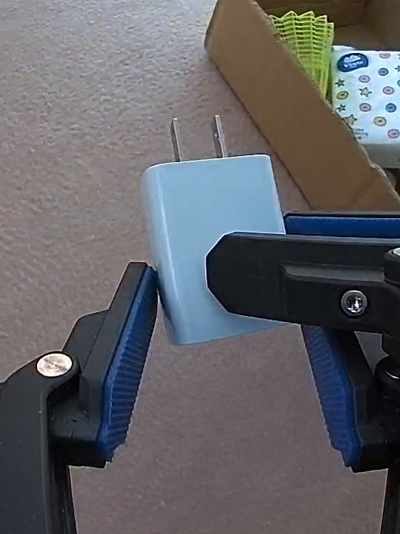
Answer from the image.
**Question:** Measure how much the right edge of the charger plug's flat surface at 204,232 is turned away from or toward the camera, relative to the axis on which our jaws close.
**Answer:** 9 degrees away

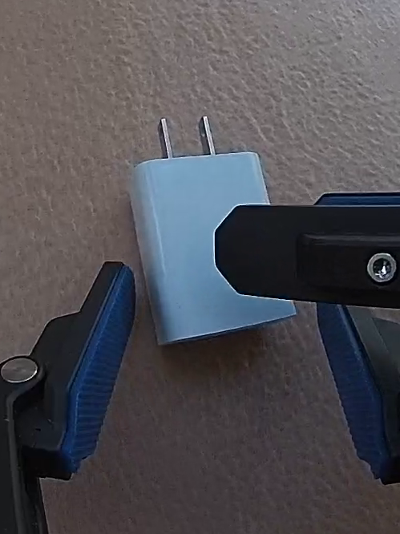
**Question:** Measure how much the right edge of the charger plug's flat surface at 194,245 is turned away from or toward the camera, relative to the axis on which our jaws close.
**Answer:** 13 degrees away

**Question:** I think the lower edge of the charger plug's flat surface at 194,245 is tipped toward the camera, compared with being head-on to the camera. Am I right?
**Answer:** yes

